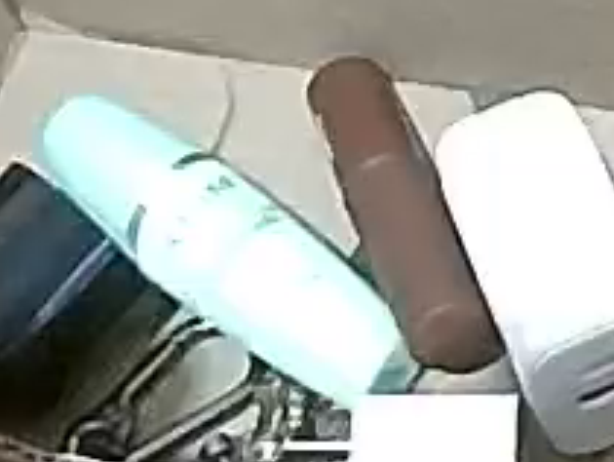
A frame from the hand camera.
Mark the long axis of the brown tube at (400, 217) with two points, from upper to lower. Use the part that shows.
(339, 59) and (464, 375)
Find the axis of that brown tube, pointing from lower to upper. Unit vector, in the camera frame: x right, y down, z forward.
(-0.23, -0.69, 0.68)
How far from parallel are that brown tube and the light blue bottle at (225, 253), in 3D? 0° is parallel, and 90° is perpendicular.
36 degrees
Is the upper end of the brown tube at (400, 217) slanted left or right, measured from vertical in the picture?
left
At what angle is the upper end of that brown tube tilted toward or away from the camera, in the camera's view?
away by 43 degrees
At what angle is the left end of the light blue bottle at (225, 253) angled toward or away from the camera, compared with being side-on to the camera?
away by 25 degrees
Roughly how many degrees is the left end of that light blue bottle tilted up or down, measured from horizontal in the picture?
up by 37 degrees
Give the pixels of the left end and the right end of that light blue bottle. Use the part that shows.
(48, 116) and (405, 385)
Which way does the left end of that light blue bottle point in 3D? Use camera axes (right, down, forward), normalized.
(-0.75, -0.54, 0.39)
